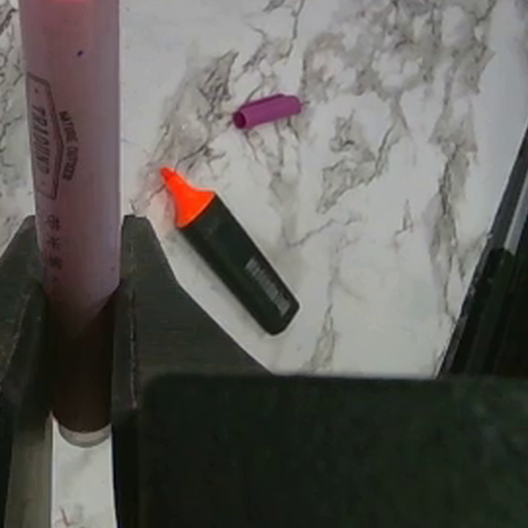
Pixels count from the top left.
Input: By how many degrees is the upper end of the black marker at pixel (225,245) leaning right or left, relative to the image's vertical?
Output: Left by 38 deg
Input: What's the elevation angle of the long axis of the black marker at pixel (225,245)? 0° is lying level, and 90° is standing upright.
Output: 1 deg
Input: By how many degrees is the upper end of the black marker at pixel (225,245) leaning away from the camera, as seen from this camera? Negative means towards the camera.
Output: -16
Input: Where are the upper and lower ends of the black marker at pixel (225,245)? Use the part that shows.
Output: (165,167) and (289,325)
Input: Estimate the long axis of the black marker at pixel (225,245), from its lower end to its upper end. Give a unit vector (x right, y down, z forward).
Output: x=-0.58, y=-0.75, z=-0.32
